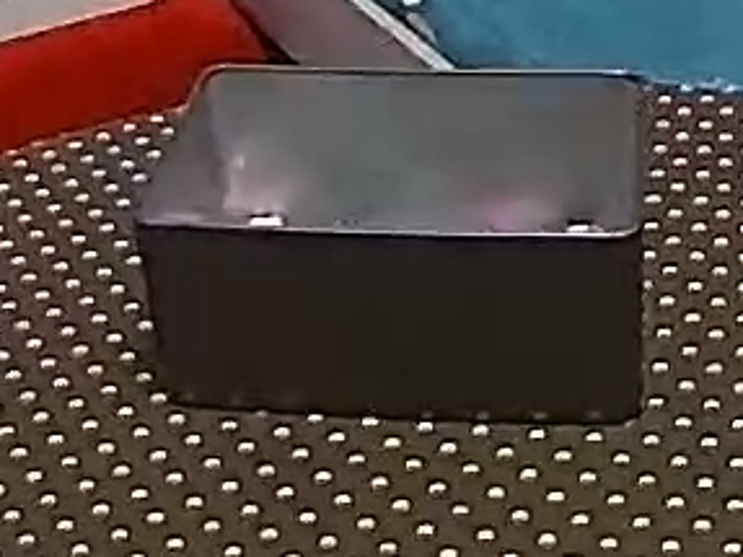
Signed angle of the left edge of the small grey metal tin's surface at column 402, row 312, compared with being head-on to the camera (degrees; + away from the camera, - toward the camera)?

10

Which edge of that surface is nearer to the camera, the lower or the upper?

The upper edge.

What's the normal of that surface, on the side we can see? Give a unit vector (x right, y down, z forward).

x=-0.15, y=0.59, z=-0.79

